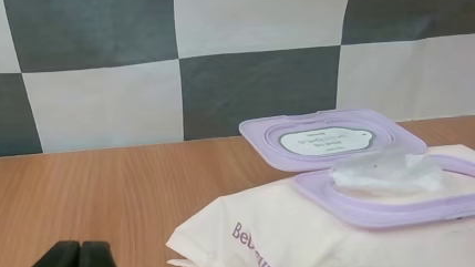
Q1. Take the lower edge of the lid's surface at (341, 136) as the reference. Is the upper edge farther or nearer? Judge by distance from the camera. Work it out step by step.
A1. Normal (right, down, forward): (0.07, -0.87, -0.48)
Result: Farther

